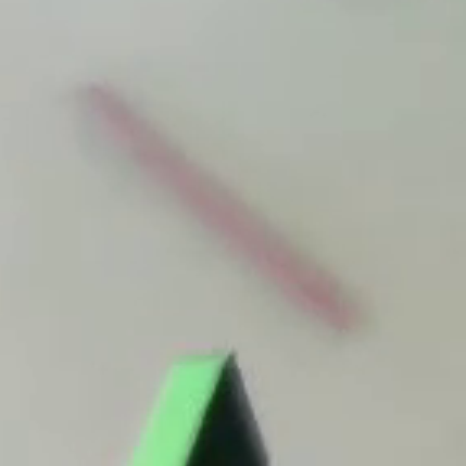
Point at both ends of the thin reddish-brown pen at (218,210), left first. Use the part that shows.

(83,88) and (356,327)

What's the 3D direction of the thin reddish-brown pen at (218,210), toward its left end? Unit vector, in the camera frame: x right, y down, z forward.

(-0.66, -0.57, 0.48)

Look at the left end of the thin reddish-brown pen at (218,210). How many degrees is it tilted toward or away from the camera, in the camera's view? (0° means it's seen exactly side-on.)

31 degrees away from the camera

